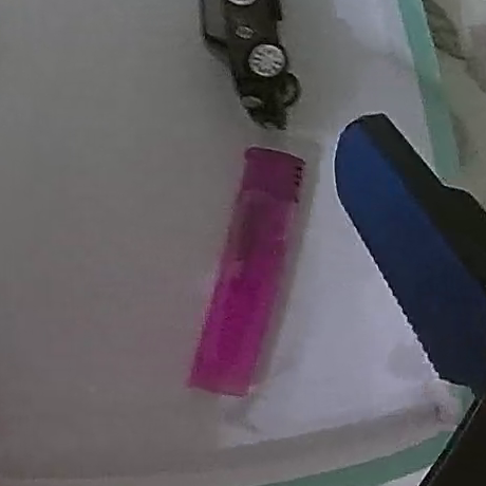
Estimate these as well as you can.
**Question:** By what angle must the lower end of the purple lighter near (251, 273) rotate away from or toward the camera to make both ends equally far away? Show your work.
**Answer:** Ends: lower (217, 393); upper (278, 149)
Axis, upper to lower (right, down, forward): (-0.20, 0.97, -0.11)
Result: Turn it away from the camera by 4 degrees

